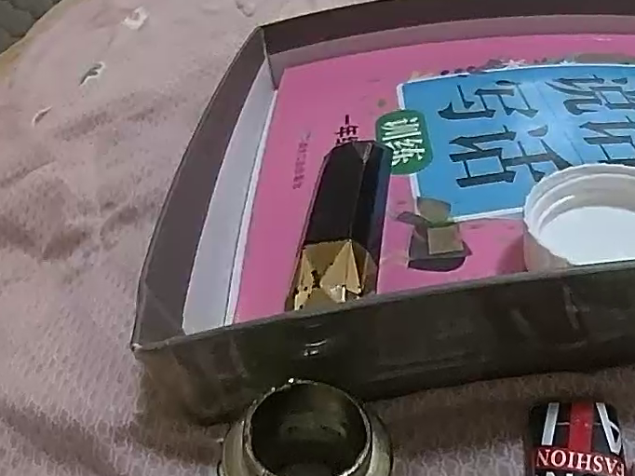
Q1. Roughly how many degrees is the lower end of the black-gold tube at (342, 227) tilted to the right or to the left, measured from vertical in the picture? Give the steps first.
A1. Ends: lower (328, 317); upper (360, 138)
Result: 10° to the left.

